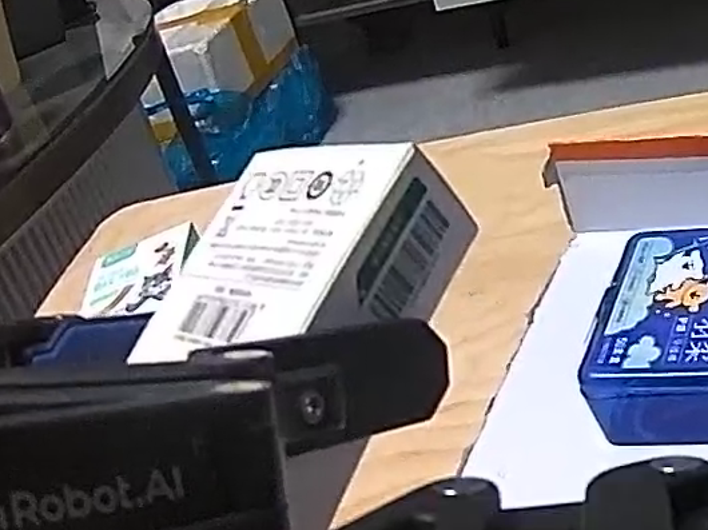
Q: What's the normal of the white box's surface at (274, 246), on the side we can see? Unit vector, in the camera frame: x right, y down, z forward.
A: (-0.60, -0.59, -0.54)
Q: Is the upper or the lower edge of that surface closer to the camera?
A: The lower edge
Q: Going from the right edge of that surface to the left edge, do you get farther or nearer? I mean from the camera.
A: Farther
